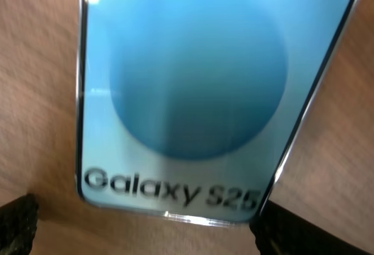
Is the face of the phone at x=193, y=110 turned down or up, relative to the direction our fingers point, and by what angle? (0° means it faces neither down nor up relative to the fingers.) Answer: 3 deg up
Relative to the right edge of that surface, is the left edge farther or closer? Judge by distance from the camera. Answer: closer
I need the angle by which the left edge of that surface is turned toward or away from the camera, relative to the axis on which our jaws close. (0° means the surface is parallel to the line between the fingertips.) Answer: 1 deg away
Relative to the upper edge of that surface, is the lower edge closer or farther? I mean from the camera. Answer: farther
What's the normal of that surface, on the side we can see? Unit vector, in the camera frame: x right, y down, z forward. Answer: x=0.14, y=0.38, z=-0.91
